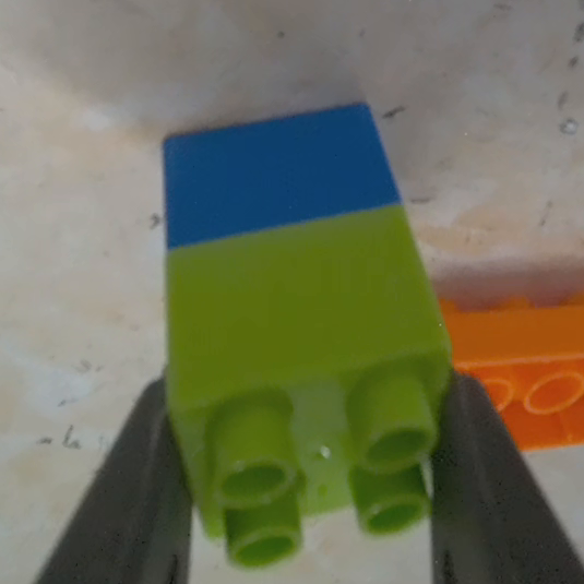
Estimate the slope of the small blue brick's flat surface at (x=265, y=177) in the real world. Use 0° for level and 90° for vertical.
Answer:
74°
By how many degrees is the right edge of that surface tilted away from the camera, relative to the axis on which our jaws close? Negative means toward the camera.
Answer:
0
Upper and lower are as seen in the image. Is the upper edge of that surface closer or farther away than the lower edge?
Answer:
farther away
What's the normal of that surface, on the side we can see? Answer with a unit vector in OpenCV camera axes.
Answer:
[-0.03, -0.29, -0.96]
